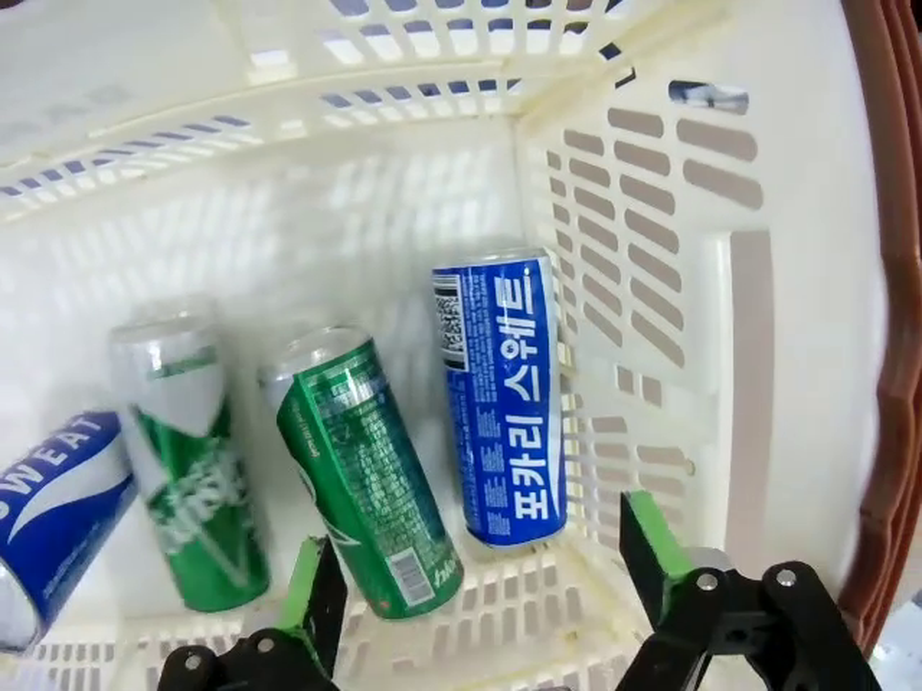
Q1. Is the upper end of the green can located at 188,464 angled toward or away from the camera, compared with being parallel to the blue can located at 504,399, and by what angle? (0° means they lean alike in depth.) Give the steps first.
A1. Ends: upper 163,317; lower 228,609
Axis, lower to upper (right, down, forward): (-0.03, -0.98, -0.21)
Other ends: upper 482,254; lower 524,544
Other axis, lower to upper: (-0.16, -0.97, -0.18)
Result: toward the camera by 6 deg

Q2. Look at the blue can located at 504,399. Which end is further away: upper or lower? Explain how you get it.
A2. Ends: lower 524,544; upper 482,254
Axis, upper to lower (right, down, forward): (0.16, 0.97, 0.18)
Result: the lower end

